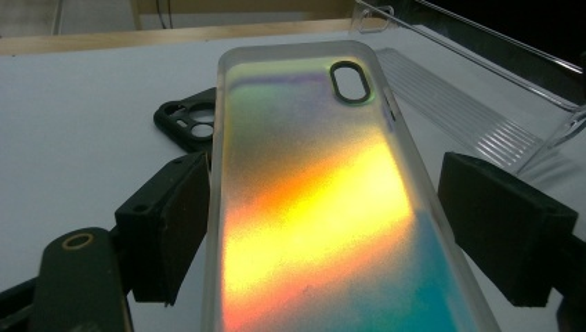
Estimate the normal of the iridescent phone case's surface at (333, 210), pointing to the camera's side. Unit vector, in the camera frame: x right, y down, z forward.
(-0.01, -0.50, -0.87)

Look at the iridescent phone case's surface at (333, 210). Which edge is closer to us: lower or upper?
the lower edge

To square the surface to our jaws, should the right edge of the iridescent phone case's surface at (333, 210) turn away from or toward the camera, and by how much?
turn it 1 deg away from the camera

